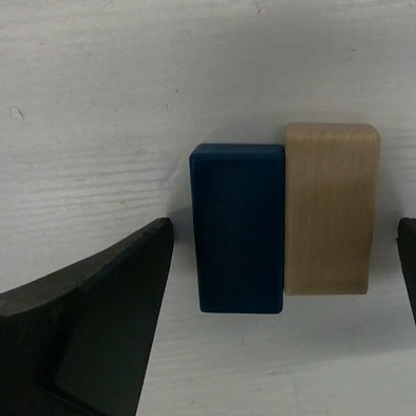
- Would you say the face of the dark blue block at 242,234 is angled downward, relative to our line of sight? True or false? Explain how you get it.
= Normal (right, down, forward): [-0.18, 0.40, -0.90]
Result: True
